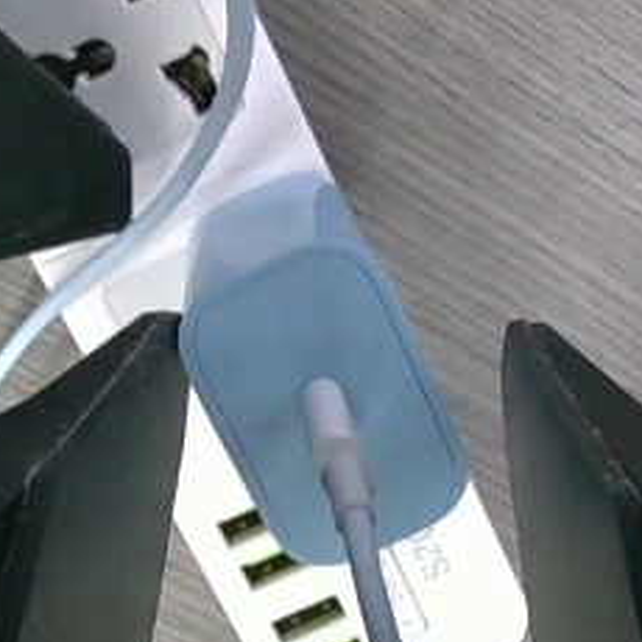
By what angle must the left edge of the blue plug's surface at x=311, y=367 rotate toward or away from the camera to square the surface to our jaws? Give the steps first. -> Normal (right, down, forward): (0.00, 0.30, -0.95)
Line between the fingertips: (1.00, 0.01, -0.03)
Result: Turn it away from the camera by 2 deg.
